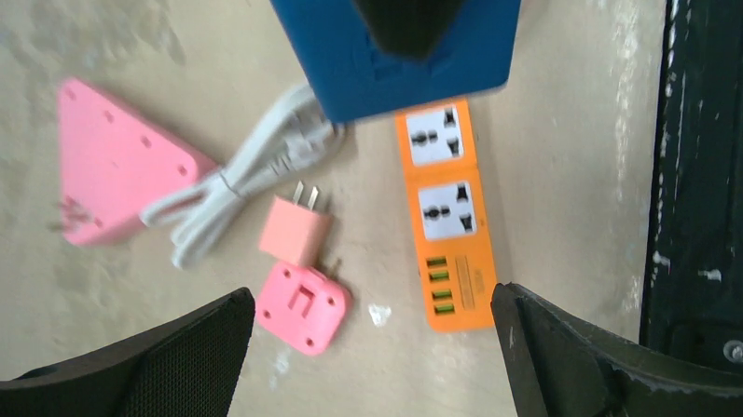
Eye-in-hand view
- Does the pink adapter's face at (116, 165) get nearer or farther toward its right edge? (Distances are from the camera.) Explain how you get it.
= Normal (right, down, forward): x=-0.29, y=-0.06, z=-0.96
Result: Nearer
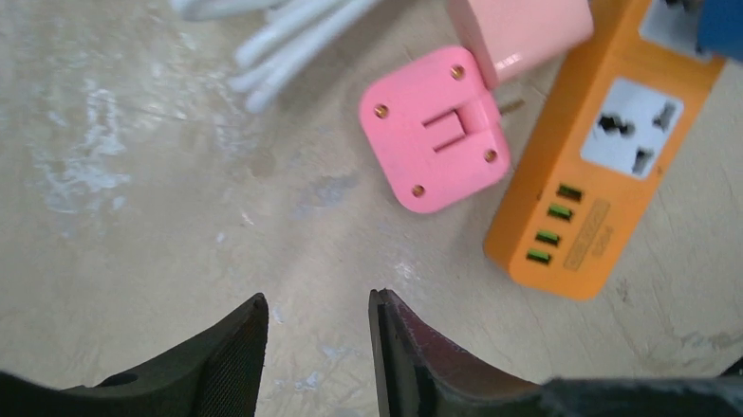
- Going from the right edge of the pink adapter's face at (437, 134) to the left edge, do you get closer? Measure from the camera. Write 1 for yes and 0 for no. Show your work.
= Normal (right, down, forward): x=0.08, y=0.26, z=-0.96
Result: 1
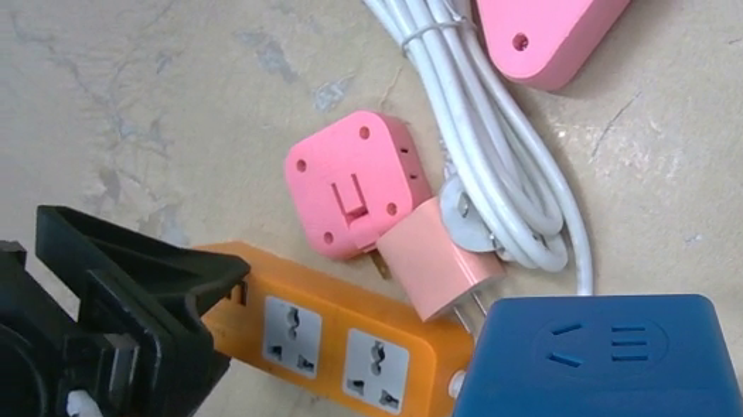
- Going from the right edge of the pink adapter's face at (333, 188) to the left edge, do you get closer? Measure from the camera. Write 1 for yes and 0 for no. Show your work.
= Normal (right, down, forward): x=-0.62, y=0.03, z=-0.78
Result: 0
